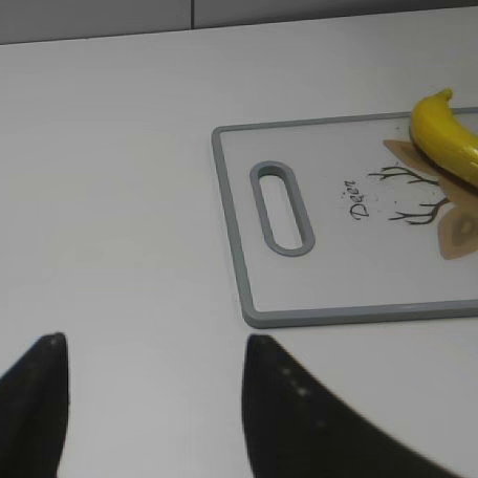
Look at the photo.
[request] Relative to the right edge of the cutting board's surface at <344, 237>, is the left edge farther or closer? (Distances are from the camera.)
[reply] Closer
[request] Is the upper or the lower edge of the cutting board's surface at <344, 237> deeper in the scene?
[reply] Upper
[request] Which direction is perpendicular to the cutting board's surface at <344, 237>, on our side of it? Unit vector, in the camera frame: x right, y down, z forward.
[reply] (0.07, -0.63, -0.77)
